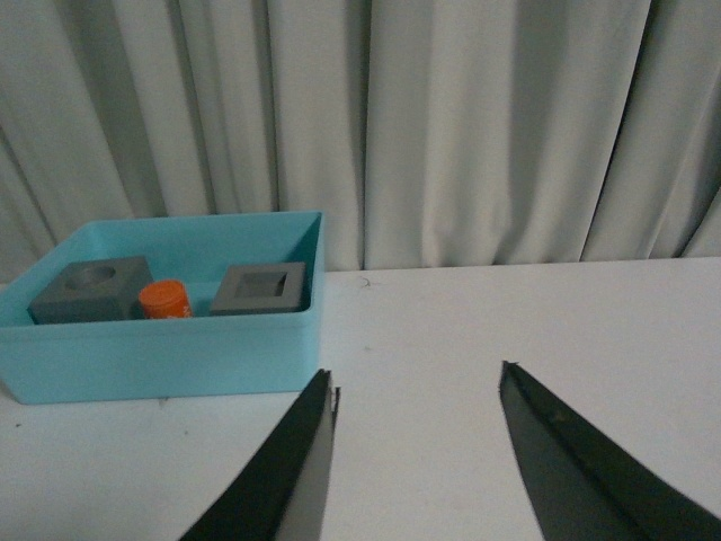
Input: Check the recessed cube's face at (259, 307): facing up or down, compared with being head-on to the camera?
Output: up
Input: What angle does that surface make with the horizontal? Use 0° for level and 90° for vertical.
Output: 3 deg
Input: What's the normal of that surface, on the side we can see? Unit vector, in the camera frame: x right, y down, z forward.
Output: [-0.04, -0.83, -0.55]
